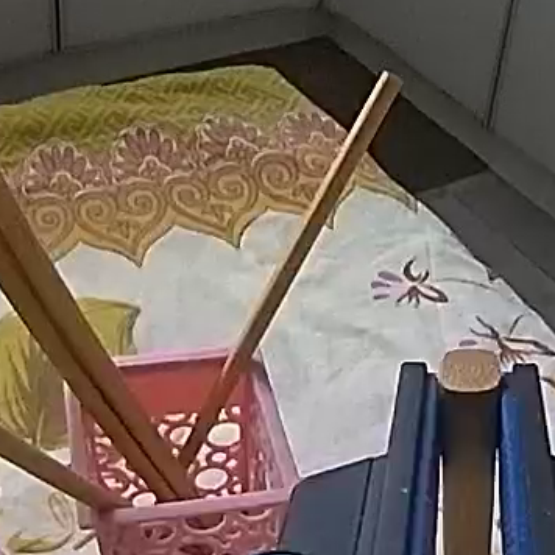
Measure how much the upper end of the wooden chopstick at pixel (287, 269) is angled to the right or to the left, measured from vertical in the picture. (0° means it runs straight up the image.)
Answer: 29° to the right
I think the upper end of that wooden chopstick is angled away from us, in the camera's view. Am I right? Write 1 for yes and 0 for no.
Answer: 0
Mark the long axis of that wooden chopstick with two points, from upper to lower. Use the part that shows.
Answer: (396, 75) and (182, 464)
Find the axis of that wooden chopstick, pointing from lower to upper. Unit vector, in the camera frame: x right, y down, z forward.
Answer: (0.47, -0.85, -0.23)
